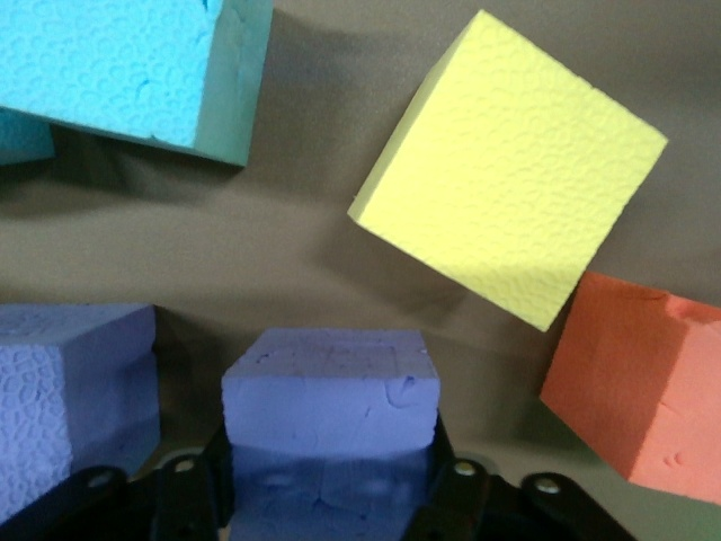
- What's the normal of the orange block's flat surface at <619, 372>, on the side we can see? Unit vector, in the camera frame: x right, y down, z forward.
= (-0.96, -0.25, -0.12)
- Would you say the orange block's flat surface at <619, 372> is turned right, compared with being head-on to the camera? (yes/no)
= no
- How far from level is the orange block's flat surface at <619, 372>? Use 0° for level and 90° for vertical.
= 88 deg
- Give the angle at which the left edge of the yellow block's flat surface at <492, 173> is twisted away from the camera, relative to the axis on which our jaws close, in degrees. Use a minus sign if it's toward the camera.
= -3
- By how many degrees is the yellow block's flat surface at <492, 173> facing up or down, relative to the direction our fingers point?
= 4 deg down
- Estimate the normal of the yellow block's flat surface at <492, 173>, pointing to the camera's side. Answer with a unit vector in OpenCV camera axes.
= (0.04, 0.14, -0.99)
